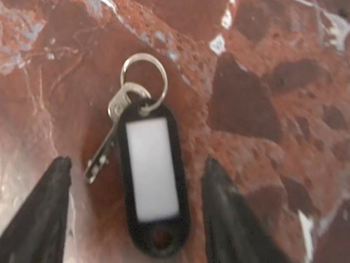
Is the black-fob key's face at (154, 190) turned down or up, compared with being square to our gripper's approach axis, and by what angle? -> up by 35°
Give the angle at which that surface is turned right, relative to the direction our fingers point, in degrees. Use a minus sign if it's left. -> -4
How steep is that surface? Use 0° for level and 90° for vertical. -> 3°
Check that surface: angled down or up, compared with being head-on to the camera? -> down
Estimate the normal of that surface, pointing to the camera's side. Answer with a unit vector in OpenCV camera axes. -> x=0.10, y=0.25, z=-0.96
